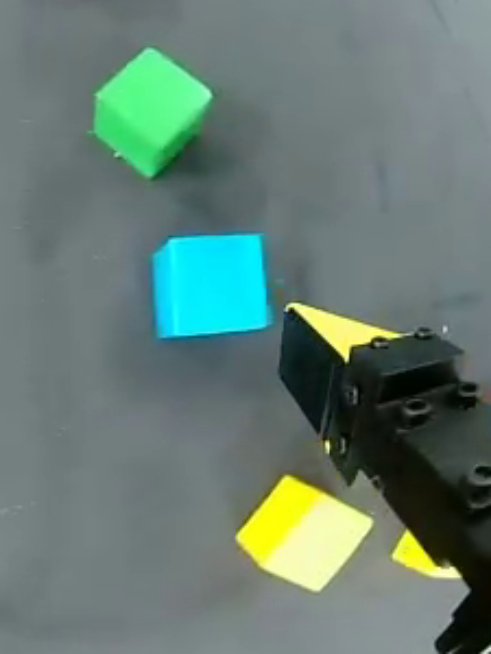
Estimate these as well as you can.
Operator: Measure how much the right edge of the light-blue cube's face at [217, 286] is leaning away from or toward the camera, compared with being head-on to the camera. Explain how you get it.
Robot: Normal (right, down, forward): [0.32, -0.05, -0.94]
Result: 16 deg away from the camera
